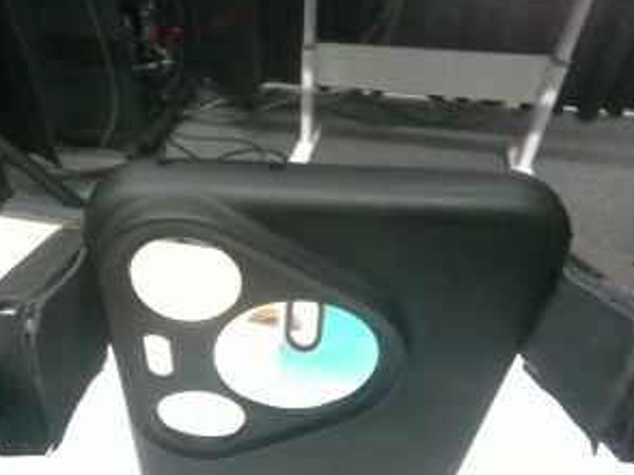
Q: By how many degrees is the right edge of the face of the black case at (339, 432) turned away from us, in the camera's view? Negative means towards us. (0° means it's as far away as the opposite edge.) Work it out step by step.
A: Normal (right, down, forward): (0.07, 0.46, -0.88)
Result: 8
